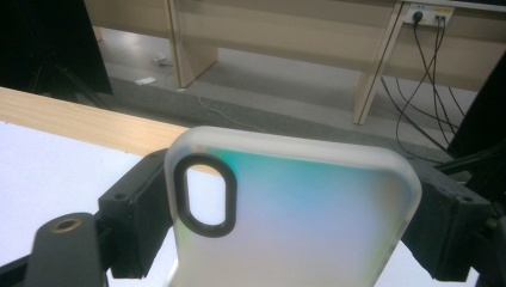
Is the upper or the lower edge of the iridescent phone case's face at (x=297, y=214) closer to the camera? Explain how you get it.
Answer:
Normal (right, down, forward): (-0.10, 0.44, -0.89)
Result: the upper edge
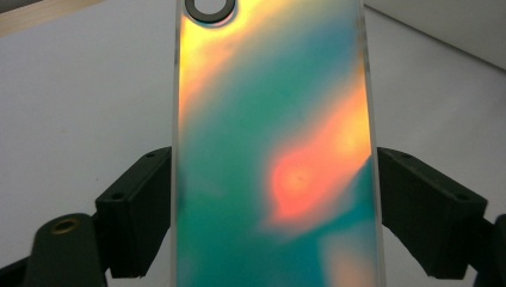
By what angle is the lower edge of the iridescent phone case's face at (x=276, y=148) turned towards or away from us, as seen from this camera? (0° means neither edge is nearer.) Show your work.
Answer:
Normal (right, down, forward): (0.04, -0.14, -0.99)
Result: 7° towards us
